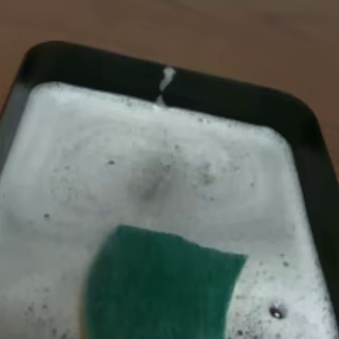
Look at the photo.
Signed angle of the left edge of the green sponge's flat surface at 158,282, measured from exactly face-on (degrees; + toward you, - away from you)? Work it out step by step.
Normal (right, down, forward): [0.23, -0.66, -0.72]
Result: 14
